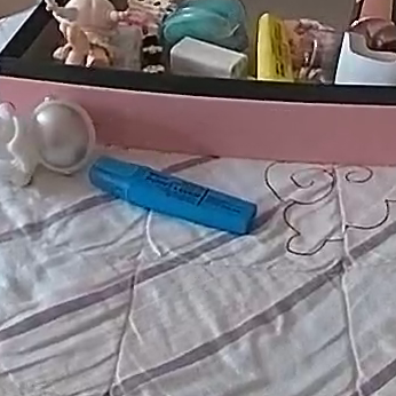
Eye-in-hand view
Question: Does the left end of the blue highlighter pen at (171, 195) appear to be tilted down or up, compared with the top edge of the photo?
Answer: up

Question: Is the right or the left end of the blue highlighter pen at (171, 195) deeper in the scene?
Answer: left

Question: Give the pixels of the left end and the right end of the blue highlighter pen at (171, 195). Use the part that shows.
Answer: (90, 167) and (254, 221)

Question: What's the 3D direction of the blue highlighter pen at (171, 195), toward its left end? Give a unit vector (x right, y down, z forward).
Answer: x=-0.91, y=-0.30, z=0.28

